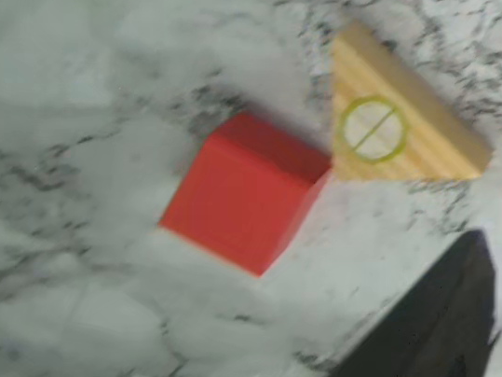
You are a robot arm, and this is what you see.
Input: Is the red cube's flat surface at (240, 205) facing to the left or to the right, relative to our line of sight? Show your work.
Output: Normal (right, down, forward): [-0.45, 0.45, -0.77]
Result: left
